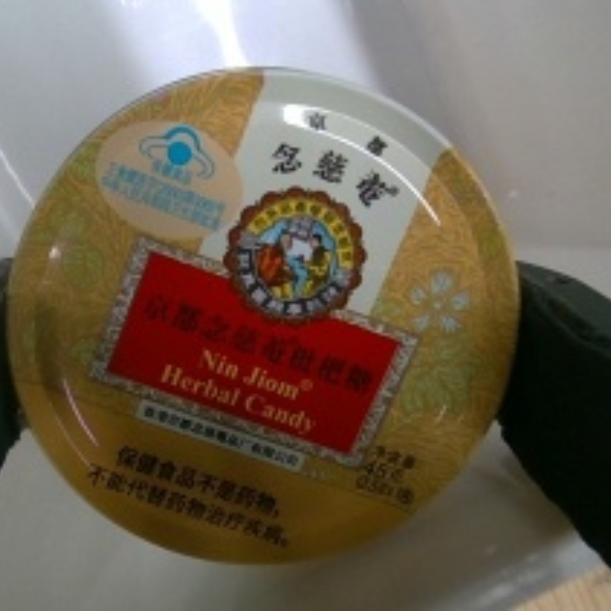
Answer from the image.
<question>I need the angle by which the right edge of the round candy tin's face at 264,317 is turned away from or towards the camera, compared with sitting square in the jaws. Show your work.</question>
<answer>Normal (right, down, forward): [0.19, 0.31, -0.93]
Line between the fingertips: [0.99, 0.00, 0.17]
Result: 2 degrees away</answer>
